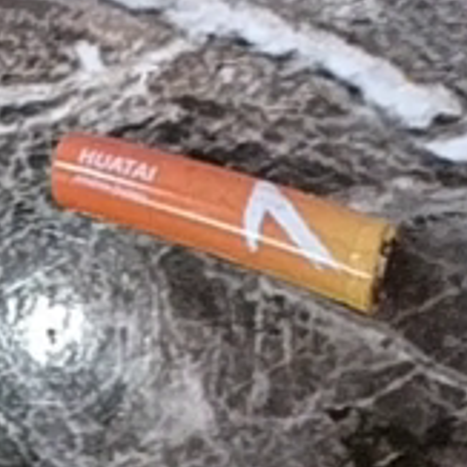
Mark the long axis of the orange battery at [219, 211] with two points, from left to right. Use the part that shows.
[52, 166] and [384, 266]
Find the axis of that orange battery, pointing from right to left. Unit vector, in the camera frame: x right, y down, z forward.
[-0.91, -0.24, 0.34]
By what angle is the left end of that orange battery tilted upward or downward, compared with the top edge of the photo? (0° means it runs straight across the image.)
17° upward.
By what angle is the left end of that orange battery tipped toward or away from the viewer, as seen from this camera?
21° away from the viewer.
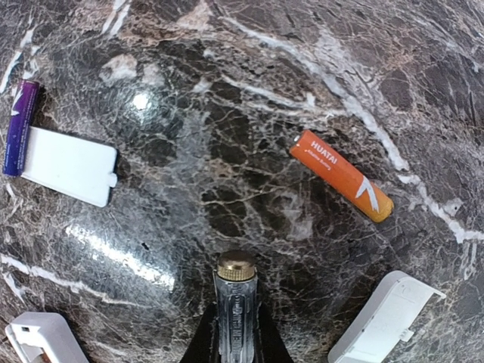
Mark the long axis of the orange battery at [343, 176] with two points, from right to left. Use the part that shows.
[388, 215] and [295, 139]
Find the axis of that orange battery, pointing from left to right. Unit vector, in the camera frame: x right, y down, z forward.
[0.81, 0.59, 0.03]
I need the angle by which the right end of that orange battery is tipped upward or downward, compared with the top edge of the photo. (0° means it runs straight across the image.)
40° downward.
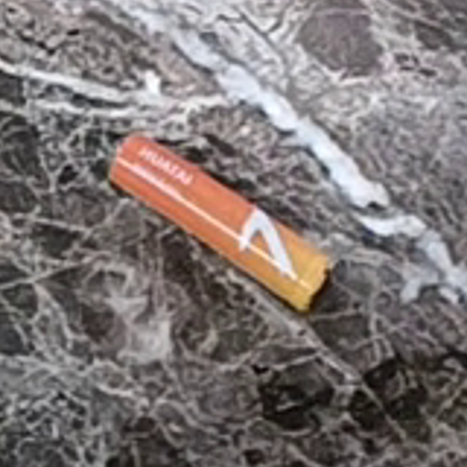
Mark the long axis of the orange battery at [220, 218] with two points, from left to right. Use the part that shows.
[118, 151] and [321, 288]
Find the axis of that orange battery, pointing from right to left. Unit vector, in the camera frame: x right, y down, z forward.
[-0.84, -0.53, 0.12]
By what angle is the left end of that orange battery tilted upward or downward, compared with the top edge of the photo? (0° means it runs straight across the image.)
34° upward.
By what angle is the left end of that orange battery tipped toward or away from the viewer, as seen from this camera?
8° away from the viewer.
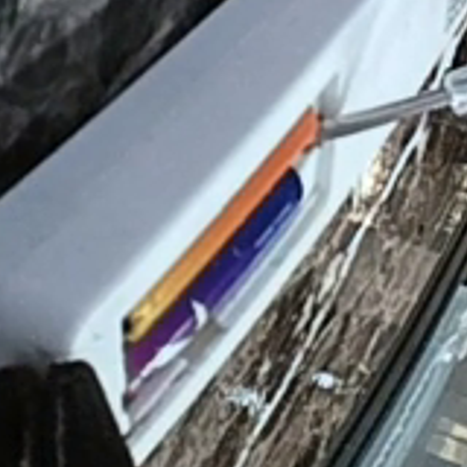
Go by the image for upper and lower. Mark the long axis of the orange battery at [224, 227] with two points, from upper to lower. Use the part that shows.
[319, 114] and [124, 338]
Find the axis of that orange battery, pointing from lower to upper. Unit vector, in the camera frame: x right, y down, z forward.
[0.52, -0.62, 0.59]
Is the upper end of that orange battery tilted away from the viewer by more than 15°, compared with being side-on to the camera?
Yep.
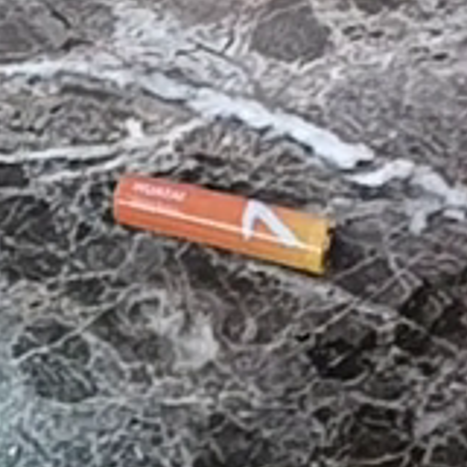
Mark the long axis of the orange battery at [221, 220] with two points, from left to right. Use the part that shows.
[114, 194] and [327, 249]
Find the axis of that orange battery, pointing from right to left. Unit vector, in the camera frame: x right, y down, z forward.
[-0.94, -0.23, 0.25]
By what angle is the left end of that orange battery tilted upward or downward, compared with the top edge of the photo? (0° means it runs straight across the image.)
15° upward.
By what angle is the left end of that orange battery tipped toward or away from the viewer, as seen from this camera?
15° away from the viewer.
